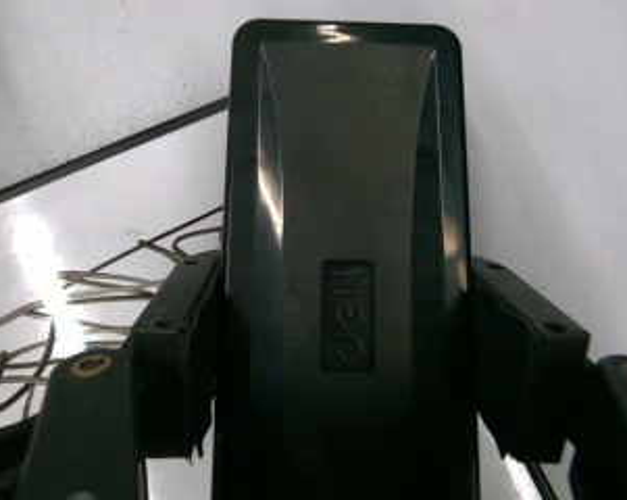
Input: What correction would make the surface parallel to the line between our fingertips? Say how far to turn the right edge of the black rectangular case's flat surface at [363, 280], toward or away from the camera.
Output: turn it 1 deg toward the camera
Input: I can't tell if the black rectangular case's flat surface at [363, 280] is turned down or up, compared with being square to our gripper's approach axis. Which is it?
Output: up
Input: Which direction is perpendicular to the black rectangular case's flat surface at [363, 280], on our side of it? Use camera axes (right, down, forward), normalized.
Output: x=0.07, y=-0.14, z=-0.99
